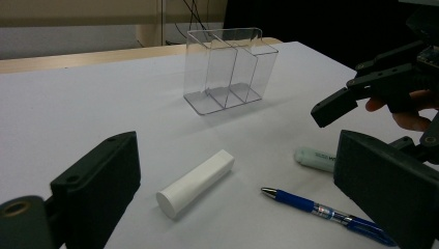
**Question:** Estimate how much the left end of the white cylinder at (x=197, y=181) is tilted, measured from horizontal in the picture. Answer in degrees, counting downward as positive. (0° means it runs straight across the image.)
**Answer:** 37

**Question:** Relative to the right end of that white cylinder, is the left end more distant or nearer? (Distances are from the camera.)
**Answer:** Nearer.

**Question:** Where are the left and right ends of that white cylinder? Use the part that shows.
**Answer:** (x=160, y=208) and (x=231, y=155)

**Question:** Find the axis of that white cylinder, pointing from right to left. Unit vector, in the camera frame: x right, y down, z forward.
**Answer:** [-0.64, 0.35, -0.68]

